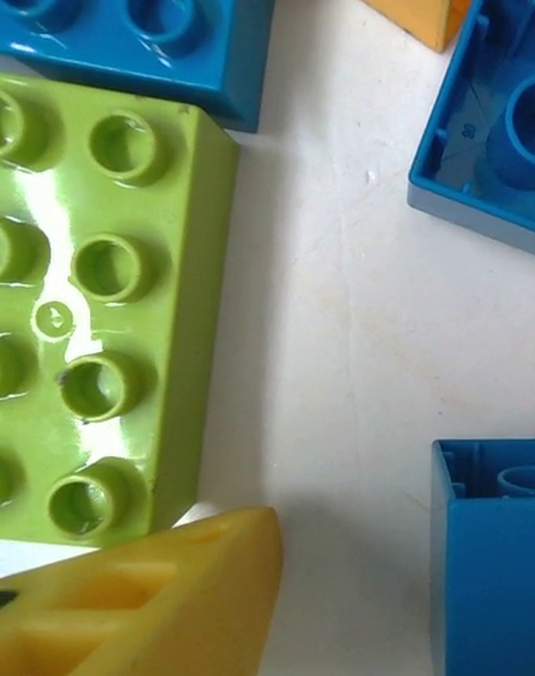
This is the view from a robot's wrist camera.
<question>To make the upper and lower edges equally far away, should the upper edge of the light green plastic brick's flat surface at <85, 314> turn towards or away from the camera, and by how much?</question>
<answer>Turn it 1° away from the camera.</answer>
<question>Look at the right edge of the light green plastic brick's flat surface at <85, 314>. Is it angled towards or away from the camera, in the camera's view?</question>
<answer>Towards.</answer>
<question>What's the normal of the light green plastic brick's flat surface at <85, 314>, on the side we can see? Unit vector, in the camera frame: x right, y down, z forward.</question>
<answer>(-0.20, 0.05, -0.98)</answer>
